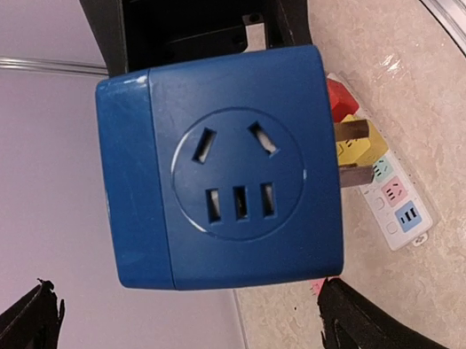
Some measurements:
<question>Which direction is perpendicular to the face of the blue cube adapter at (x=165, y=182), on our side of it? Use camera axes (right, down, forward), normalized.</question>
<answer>(-0.06, 0.09, -0.99)</answer>
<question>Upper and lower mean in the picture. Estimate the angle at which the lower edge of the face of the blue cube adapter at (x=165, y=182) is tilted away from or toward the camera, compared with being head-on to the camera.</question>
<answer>away from the camera by 7°</answer>
